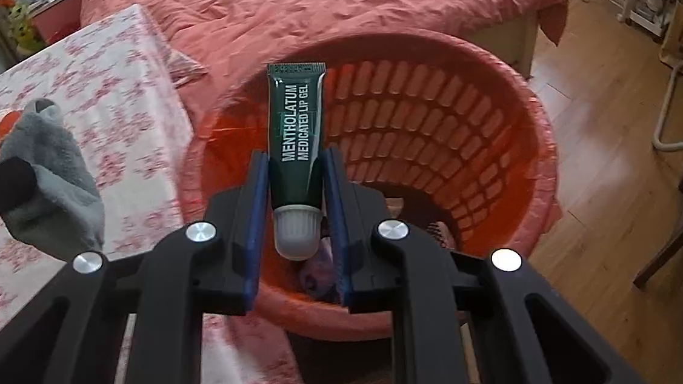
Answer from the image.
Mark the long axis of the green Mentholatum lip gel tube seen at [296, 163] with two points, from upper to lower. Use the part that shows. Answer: [296, 62] and [297, 263]
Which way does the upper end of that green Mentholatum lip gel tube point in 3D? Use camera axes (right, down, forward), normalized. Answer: (-0.07, -0.92, 0.39)
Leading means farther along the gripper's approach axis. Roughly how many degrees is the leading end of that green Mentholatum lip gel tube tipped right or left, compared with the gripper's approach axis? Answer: 0 deg
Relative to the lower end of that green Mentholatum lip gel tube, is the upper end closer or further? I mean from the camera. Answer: further
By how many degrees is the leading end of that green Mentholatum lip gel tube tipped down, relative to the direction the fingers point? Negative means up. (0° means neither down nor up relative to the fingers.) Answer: -33
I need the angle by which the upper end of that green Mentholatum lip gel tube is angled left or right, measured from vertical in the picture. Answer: 0 deg
